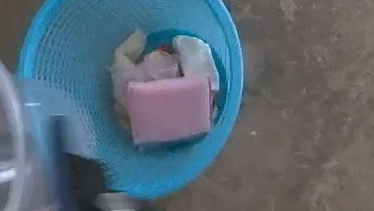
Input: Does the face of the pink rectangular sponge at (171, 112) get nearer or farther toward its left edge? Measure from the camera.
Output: nearer
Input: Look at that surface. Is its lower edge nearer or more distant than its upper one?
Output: more distant
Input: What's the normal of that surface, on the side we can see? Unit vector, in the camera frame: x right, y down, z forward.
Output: [0.23, 0.55, -0.80]
